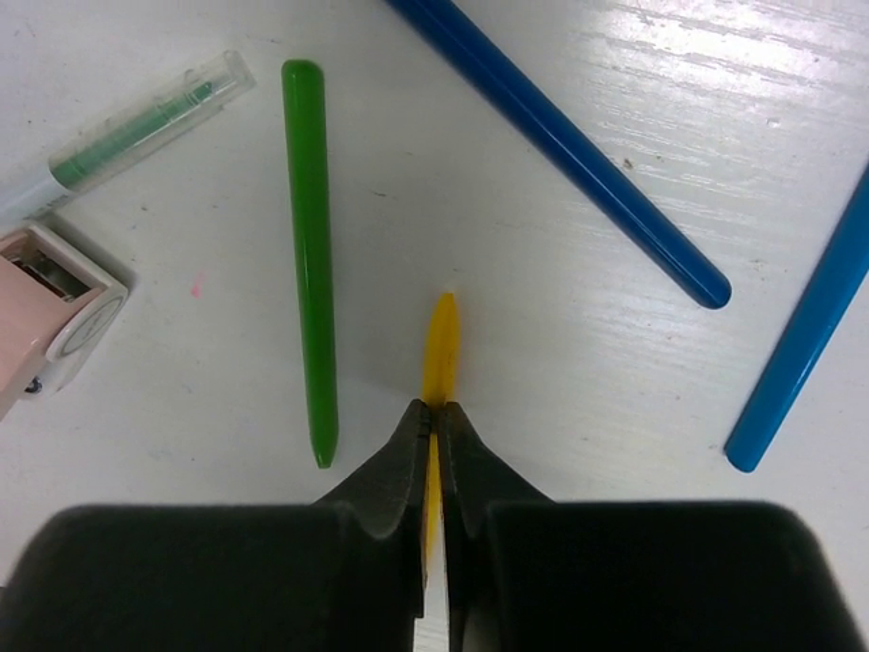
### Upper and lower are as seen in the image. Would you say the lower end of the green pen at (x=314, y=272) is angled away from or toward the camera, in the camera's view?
away

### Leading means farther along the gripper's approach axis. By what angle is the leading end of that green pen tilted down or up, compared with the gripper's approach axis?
71° up

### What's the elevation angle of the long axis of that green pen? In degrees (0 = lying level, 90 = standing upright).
1°

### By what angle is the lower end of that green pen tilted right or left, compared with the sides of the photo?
3° right

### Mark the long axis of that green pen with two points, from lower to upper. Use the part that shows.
(x=325, y=468) and (x=302, y=60)

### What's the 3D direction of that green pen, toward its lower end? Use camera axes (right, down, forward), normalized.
(-0.06, 0.87, 0.48)

